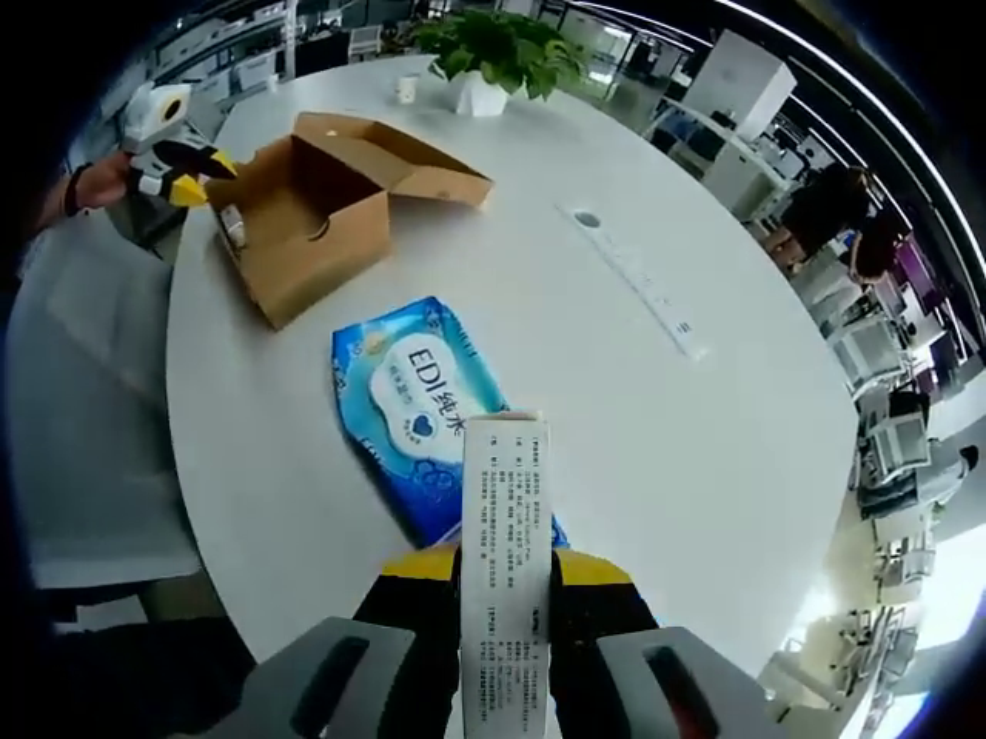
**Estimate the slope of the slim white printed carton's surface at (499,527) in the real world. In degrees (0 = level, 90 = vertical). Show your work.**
Normal (right, down, forward): x=0.01, y=-0.46, z=-0.89
Up: x=0.17, y=-0.44, z=-0.88
Result: 9°

